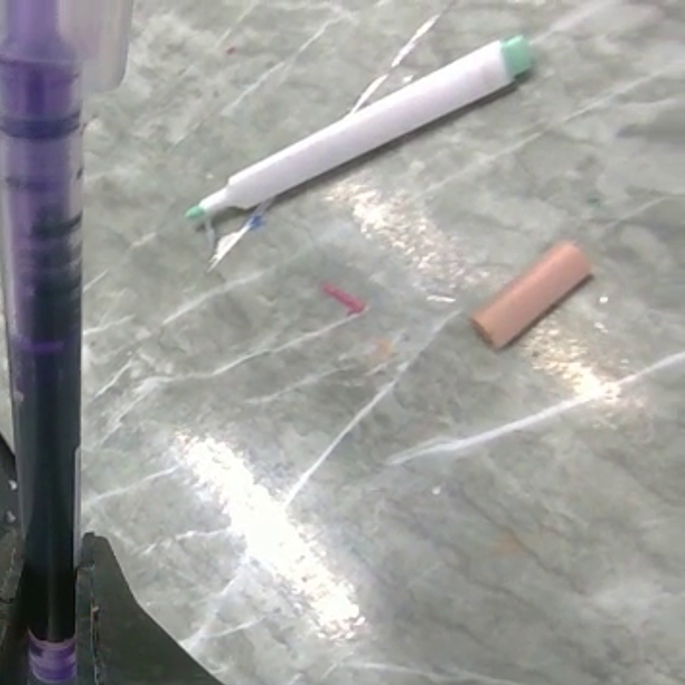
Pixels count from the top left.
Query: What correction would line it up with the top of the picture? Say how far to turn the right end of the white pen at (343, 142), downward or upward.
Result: Turn it 26 degrees downward.
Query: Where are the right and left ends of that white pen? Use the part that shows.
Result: (529, 50) and (188, 218)
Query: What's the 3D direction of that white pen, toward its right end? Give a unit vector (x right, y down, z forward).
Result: x=0.93, y=-0.32, z=-0.19
